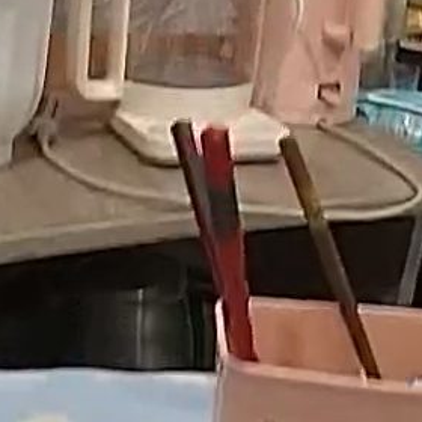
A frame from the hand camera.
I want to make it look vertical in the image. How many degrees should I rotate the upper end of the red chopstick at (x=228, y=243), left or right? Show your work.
Ends: upper (x=213, y=125); lower (x=243, y=362)
Result: Turn it 7 degrees right.

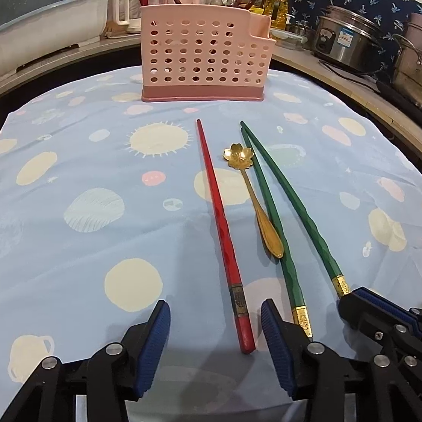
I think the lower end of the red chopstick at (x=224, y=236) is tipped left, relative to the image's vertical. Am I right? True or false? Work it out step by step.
Ends: lower (x=249, y=354); upper (x=197, y=119)
Result: False.

